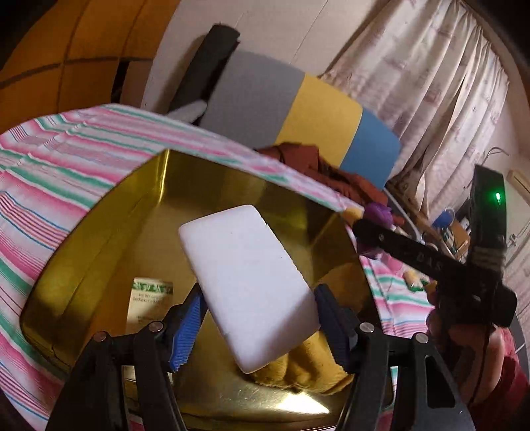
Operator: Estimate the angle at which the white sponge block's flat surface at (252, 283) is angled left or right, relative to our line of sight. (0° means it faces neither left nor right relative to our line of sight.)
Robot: right by 7°
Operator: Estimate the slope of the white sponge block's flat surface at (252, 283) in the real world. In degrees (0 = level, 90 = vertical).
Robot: 21°
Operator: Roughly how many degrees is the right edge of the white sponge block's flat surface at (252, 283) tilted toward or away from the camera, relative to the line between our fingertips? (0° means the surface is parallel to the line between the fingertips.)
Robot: away by 8°
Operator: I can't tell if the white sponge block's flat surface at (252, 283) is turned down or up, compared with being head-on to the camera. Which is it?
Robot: up
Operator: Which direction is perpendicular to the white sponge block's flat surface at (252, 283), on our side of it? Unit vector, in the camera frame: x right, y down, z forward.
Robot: [0.17, -0.58, -0.80]
